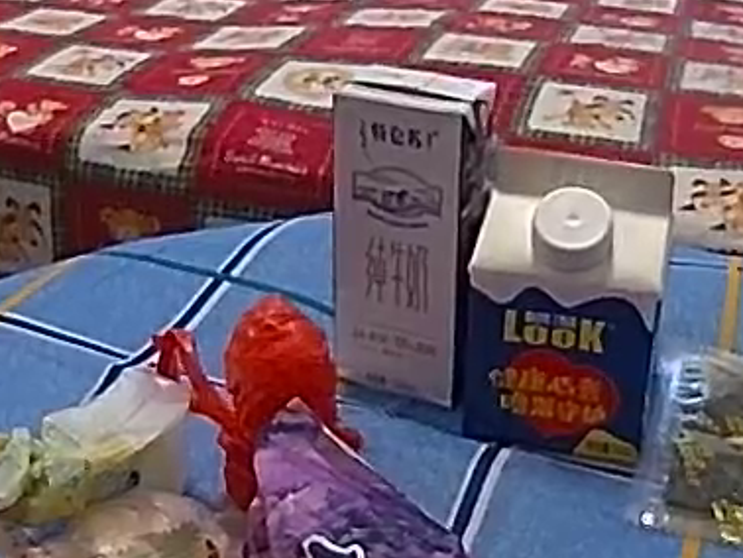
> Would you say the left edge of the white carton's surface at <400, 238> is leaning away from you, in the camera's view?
Yep
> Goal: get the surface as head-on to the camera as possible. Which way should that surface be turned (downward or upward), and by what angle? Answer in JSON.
{"turn": "up", "degrees": 24}
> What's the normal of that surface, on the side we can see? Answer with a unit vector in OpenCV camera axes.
x=-0.41, y=0.41, z=-0.82
